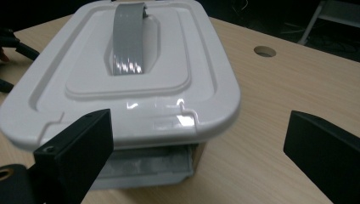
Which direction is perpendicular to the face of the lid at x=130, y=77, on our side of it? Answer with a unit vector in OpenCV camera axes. [0.00, -0.69, -0.72]
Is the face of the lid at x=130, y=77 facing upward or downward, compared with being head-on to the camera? Up.
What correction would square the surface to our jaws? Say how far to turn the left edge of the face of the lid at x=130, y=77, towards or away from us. Turn it 1° towards us.
